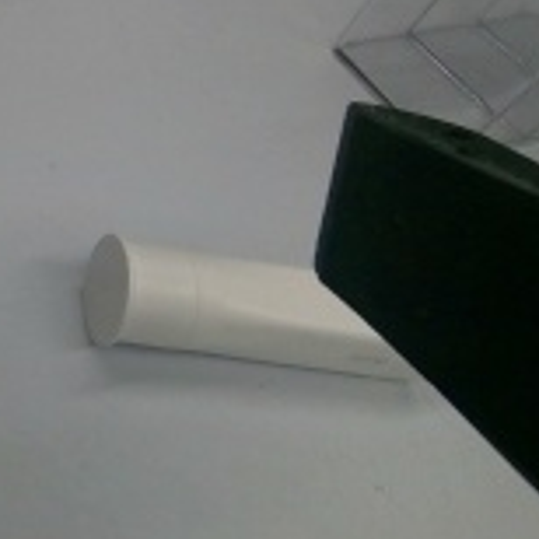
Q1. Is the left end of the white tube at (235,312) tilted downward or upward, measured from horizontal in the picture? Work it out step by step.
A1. Ends: left (85,278); right (410,351)
Result: Upward.

